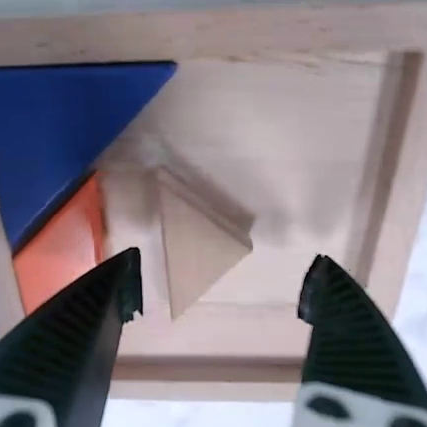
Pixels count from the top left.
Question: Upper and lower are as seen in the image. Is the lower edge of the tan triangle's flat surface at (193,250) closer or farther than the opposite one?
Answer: farther

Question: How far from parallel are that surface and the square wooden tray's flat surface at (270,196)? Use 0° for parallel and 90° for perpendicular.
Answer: 4°

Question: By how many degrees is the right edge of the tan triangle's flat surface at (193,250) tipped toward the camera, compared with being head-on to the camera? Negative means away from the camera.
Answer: -4

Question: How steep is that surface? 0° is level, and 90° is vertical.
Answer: 3°

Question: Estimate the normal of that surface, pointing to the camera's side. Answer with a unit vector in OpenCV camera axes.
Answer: (0.10, 0.44, -0.89)

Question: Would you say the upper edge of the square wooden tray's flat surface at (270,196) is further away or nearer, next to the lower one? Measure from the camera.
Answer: nearer

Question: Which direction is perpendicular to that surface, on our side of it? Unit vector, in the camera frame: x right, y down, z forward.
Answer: (0.07, 0.48, -0.87)

